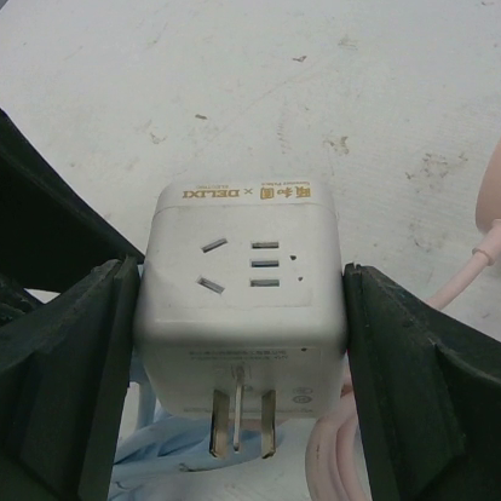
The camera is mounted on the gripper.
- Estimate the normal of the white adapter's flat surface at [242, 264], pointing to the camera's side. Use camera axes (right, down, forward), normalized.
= [-0.07, -0.60, -0.79]
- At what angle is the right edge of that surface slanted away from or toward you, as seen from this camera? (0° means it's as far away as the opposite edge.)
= Toward me by 6 degrees.
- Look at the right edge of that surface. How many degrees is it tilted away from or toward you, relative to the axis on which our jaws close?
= Toward me by 5 degrees.
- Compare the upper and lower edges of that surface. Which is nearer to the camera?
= The lower edge.
